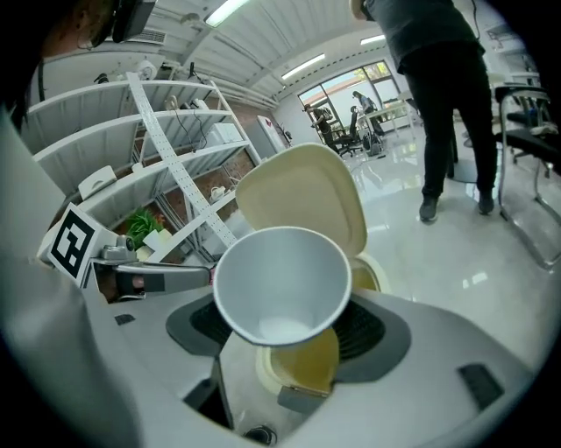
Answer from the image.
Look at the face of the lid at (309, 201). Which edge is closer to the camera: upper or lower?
The upper edge
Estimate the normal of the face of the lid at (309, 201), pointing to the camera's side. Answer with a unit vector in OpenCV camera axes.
[-0.23, 0.66, -0.72]
